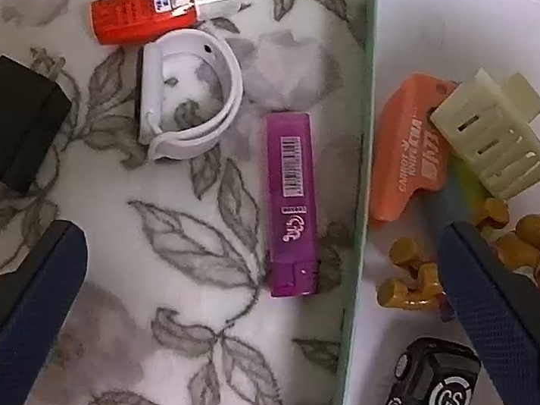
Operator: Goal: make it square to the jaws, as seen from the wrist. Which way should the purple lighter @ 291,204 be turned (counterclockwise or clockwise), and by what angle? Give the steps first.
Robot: Ends: upper 285,111; lower 296,297
Axis, lower to upper (right, down, forward): x=-0.04, y=-0.98, z=0.20
Fingers: x=-0.03, y=-0.47, z=0.88
Result: Turn it clockwise by 3°.
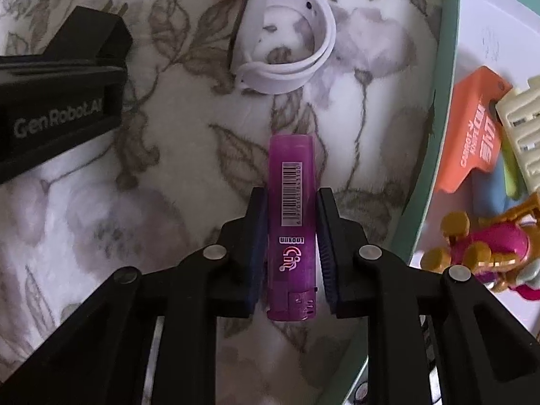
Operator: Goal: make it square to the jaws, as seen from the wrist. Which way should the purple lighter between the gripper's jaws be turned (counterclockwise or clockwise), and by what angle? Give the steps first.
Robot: Ends: upper 293,134; lower 290,321
Axis, lower to upper (right, down, forward): x=0.03, y=-1.00, z=0.03
Fingers: x=0.05, y=-0.52, z=0.86
Result: Turn it counterclockwise by 1°.
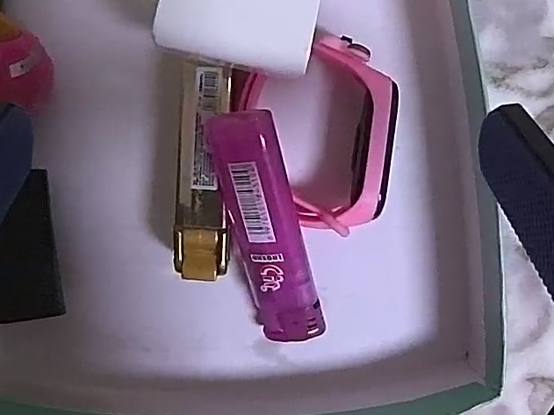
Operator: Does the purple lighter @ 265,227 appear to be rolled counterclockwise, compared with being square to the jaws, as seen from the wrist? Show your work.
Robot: Ends: upper 235,109; lower 296,342
Axis, lower to upper (right, down, forward): x=-0.22, y=-0.89, z=-0.40
Fingers: x=-0.04, y=-0.68, z=0.74
Result: Yep.
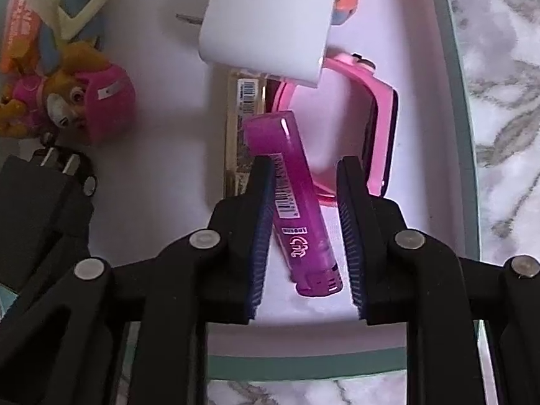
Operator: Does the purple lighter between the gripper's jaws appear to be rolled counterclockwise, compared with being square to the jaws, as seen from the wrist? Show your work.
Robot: Ends: upper 272,110; lower 319,298
Axis, lower to upper (right, down, forward): x=-0.23, y=-0.87, z=-0.43
Fingers: x=0.07, y=-0.58, z=0.81
Result: Yep.
